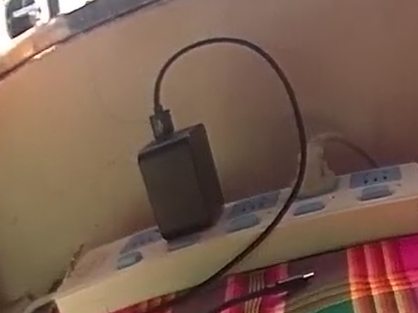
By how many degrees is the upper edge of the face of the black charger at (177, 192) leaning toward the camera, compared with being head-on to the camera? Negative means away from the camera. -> 19
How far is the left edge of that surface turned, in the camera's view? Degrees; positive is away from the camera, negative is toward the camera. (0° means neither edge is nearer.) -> 11
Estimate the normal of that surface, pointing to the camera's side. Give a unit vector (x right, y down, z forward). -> x=-0.14, y=0.26, z=-0.95
